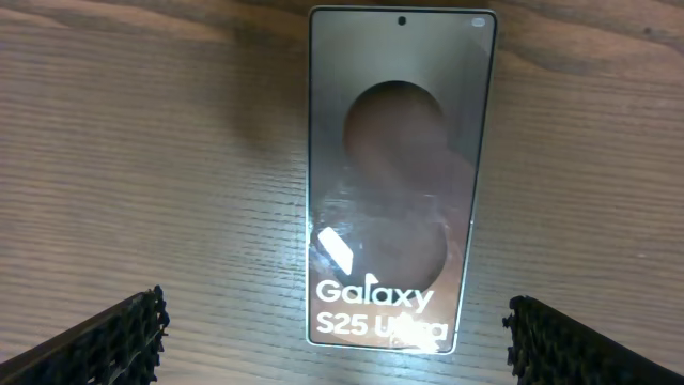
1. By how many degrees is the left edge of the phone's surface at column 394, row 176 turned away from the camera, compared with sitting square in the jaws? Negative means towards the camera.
3
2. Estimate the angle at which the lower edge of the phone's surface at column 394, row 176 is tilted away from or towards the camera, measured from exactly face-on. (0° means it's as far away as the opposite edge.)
12° away from the camera
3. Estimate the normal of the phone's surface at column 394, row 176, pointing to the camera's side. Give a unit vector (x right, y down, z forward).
[-0.06, 0.25, -0.97]
